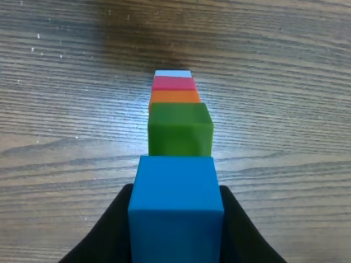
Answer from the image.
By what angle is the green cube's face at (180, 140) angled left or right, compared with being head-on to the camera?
2 degrees left

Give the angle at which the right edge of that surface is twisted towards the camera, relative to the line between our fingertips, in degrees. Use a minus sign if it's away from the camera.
-2

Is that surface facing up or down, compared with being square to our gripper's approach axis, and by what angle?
20 degrees up

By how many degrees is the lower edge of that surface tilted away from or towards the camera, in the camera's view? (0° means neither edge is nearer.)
19 degrees away

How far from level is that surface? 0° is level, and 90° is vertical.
7 degrees

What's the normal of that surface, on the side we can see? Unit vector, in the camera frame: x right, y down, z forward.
x=-0.05, y=0.30, z=-0.95

